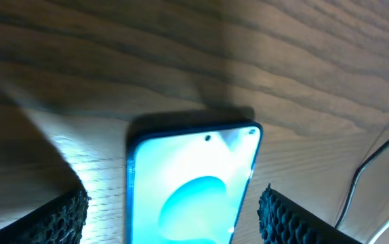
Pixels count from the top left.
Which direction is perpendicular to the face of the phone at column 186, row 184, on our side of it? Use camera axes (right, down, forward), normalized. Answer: (0.51, 0.38, -0.77)
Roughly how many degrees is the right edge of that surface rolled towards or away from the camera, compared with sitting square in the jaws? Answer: Away from the camera by 26 degrees
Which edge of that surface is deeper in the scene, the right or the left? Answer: The right edge
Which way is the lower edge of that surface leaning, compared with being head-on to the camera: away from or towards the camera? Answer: Away from the camera
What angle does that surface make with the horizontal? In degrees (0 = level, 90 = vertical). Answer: 2 degrees
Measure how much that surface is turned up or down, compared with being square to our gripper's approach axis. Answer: Up by 1 degree
